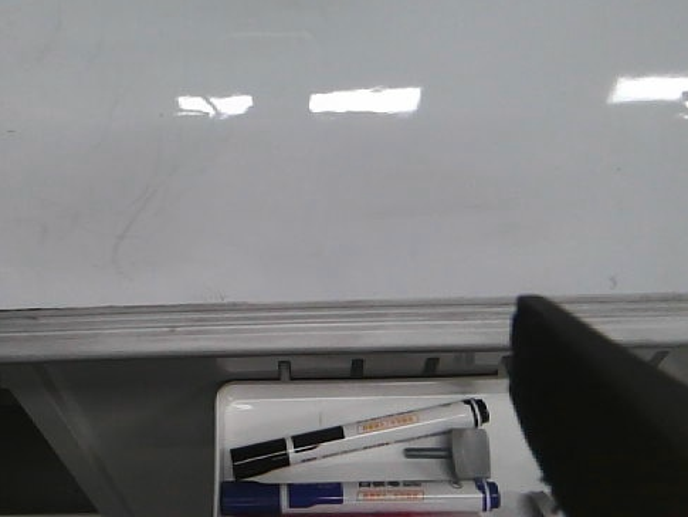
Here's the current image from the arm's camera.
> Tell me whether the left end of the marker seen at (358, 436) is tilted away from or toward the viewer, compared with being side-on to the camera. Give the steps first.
Ends: left (232, 465); right (487, 408)
Axis, right to left (right, down, forward): [-0.96, 0.20, -0.18]
Result: Toward the viewer.
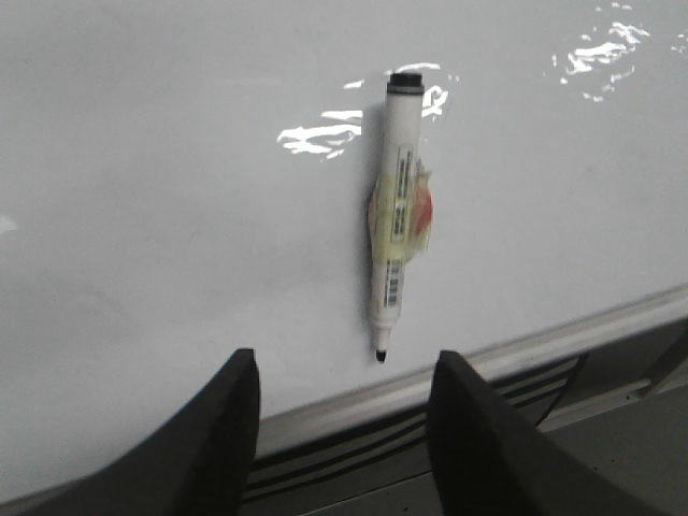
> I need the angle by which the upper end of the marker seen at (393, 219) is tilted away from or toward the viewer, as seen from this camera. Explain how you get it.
Ends: upper (408, 72); lower (379, 361)
Axis, lower to upper (right, down, forward): [0.05, -0.90, -0.43]
Result: 23 degrees toward the viewer.
